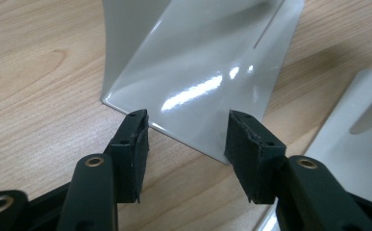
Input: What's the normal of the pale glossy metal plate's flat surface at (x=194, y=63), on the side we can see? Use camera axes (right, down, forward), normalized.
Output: [0.10, -0.36, -0.93]
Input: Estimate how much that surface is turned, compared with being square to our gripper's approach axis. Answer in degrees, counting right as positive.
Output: 2
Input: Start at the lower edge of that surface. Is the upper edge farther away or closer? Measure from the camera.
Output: farther away
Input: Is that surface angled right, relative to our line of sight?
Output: yes
